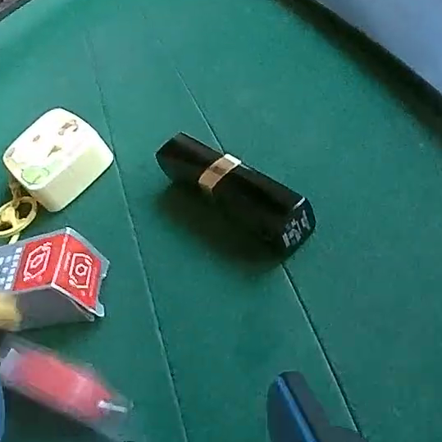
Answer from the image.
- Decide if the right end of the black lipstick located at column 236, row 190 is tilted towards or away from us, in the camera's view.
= Towards us
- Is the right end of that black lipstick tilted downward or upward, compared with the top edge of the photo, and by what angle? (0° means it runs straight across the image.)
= Downward by 32°
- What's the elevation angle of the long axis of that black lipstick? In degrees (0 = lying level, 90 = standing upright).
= 1°
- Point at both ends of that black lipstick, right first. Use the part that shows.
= column 309, row 238 and column 161, row 144
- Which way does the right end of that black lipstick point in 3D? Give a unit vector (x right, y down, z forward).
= (0.62, 0.44, -0.65)
